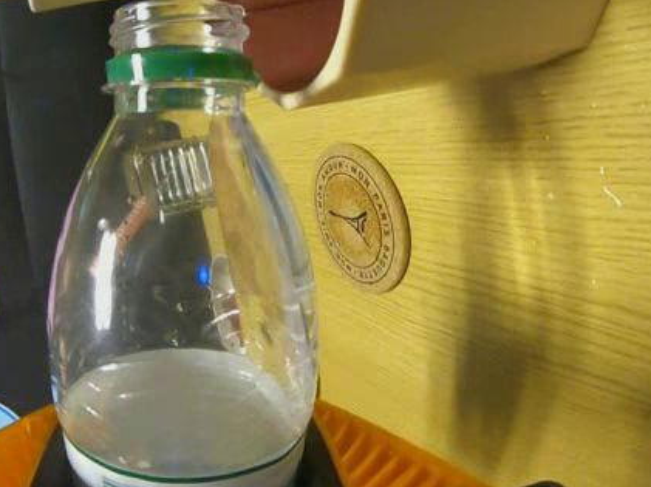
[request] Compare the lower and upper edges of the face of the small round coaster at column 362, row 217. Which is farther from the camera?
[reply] Lower
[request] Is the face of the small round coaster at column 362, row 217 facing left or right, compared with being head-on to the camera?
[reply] Left
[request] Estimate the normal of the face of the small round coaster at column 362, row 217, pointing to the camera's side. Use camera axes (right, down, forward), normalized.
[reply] x=-0.86, y=0.25, z=-0.44
